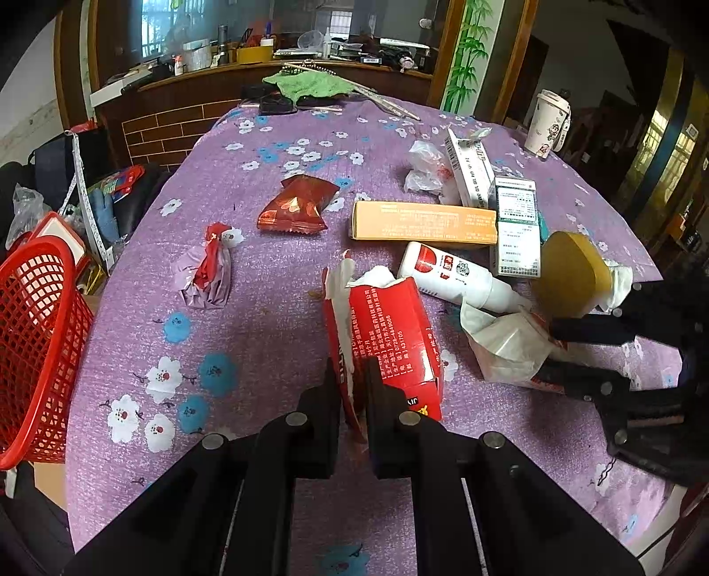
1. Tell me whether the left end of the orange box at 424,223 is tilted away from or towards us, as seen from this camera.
towards us
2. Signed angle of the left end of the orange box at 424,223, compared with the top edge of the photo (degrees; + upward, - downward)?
5
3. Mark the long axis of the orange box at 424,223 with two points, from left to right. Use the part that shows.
351,219 and 497,231
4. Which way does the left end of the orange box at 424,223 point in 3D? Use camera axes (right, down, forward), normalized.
[-1.00, -0.01, -0.09]
